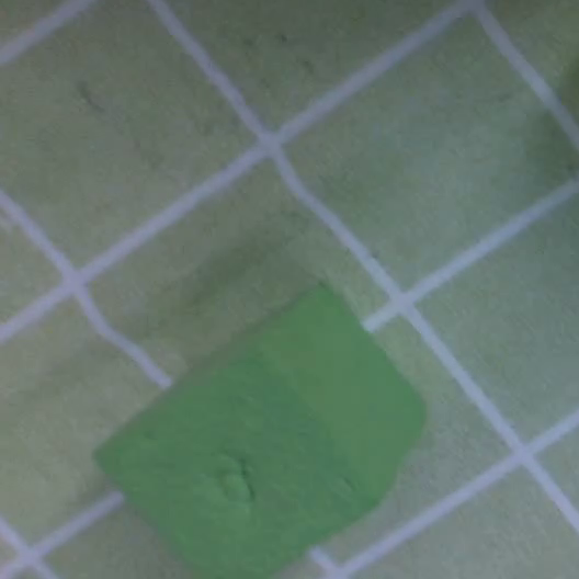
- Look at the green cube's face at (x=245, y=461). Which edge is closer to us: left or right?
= The right edge
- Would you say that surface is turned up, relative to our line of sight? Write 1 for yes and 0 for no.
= 0
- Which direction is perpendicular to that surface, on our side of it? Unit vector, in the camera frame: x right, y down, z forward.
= [-0.34, 0.29, -0.89]
